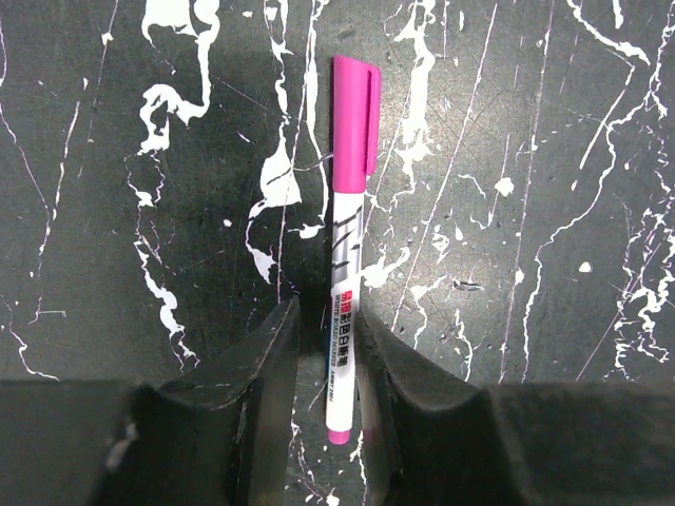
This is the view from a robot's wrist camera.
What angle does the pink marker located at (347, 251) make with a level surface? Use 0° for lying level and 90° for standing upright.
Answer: 1 deg.
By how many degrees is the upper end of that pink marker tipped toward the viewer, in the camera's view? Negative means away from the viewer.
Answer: 19
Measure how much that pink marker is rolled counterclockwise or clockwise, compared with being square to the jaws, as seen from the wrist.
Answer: CW by 3 deg.
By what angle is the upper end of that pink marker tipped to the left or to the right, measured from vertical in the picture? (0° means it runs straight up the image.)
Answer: Right by 3 deg.
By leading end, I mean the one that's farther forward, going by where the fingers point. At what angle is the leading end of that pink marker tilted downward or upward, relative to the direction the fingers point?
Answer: Up by 56 deg.
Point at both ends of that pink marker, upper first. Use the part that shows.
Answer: (359, 56) and (336, 444)
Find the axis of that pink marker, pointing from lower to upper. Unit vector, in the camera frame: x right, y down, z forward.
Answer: (0.05, -0.96, -0.27)
